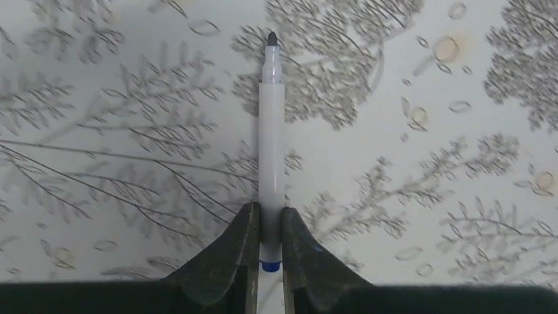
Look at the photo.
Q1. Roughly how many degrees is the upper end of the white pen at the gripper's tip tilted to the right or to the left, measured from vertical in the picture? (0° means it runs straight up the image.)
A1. 1° right.

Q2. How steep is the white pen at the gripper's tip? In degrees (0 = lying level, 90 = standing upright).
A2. 2°.

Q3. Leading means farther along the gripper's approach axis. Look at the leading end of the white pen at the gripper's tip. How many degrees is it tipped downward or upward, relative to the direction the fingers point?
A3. 53° up.

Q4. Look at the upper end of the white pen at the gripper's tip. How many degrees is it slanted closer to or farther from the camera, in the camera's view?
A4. 12° closer.

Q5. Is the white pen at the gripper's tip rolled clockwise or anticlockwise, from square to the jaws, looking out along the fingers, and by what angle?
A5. 1° clockwise.

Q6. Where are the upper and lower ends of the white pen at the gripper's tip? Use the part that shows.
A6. (273, 32) and (270, 271)

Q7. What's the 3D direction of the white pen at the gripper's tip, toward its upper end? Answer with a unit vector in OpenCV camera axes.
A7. (0.01, -0.98, -0.20)

